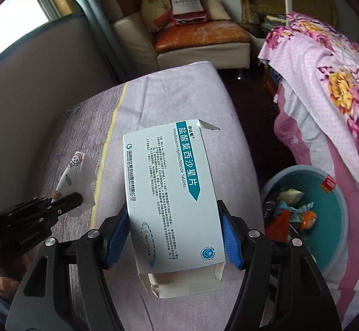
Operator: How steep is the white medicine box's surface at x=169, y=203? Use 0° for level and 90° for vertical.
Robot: 15 deg
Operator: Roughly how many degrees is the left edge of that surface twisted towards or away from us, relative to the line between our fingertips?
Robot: 5 deg away from us
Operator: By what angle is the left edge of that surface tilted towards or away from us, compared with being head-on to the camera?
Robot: 6 deg away from us
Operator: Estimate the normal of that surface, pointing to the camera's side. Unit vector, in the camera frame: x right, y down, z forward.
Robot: [-0.05, -0.29, -0.95]
